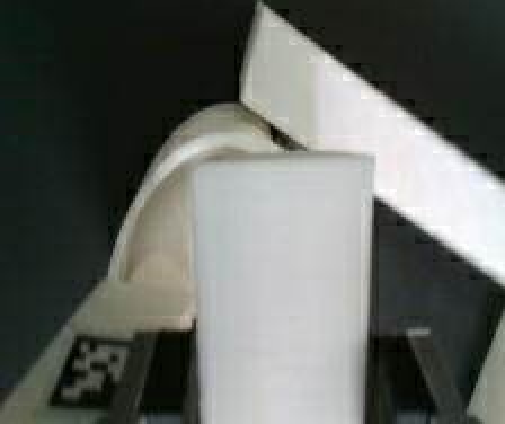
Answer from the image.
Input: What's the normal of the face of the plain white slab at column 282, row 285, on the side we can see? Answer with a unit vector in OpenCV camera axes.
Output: (-0.02, 0.20, -0.98)
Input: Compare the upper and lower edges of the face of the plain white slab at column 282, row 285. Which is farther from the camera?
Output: The lower edge.
